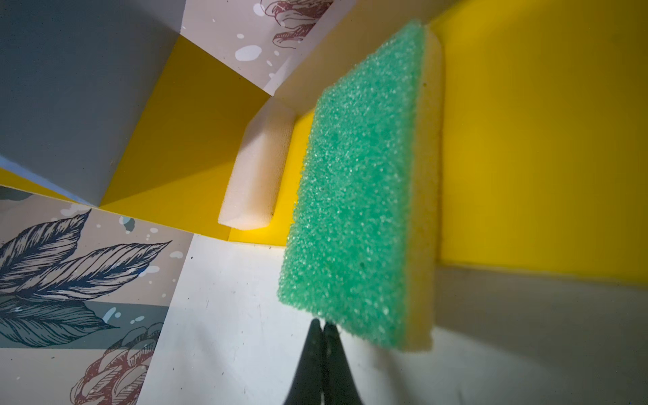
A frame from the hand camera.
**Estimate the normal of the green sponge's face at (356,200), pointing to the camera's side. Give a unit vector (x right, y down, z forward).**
(-0.75, -0.30, -0.58)

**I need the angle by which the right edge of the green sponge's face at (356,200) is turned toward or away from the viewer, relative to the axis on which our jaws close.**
toward the viewer by 50°

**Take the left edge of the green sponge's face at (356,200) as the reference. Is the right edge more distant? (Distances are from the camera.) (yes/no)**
no

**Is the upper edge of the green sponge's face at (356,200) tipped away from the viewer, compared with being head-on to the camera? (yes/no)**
yes

